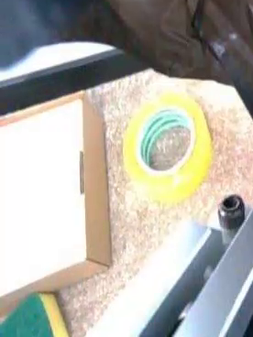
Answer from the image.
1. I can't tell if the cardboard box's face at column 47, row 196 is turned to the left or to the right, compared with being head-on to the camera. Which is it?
left
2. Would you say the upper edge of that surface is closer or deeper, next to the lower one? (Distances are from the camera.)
deeper
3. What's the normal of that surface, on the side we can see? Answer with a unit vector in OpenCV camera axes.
(-0.39, -0.41, -0.83)
